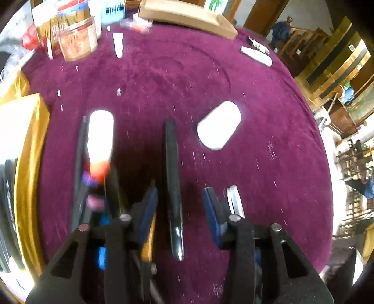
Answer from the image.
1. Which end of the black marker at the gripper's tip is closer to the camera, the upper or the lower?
lower
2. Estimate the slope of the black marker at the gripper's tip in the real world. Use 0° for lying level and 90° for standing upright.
4 degrees
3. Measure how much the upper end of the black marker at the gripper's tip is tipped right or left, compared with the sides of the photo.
4 degrees left
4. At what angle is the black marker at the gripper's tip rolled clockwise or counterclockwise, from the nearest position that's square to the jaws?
5 degrees counterclockwise
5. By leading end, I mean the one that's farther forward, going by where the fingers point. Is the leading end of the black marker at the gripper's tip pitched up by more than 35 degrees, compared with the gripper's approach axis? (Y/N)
Y
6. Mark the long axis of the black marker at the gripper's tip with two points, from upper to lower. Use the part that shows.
(169,119) and (178,261)
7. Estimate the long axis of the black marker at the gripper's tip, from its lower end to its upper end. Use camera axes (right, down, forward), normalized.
(-0.09, -0.91, 0.41)
